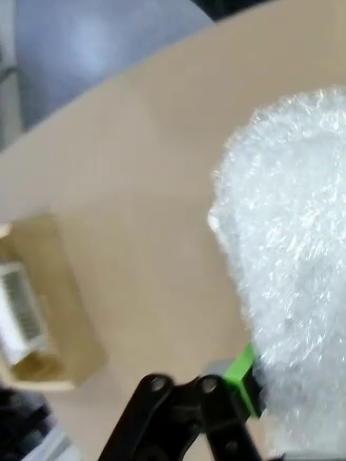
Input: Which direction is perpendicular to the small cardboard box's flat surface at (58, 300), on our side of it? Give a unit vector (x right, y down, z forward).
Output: x=0.82, y=-0.24, z=-0.52
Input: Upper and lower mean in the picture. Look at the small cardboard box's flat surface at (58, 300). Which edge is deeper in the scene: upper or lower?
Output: Upper.
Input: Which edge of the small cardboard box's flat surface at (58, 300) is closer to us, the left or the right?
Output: Left.
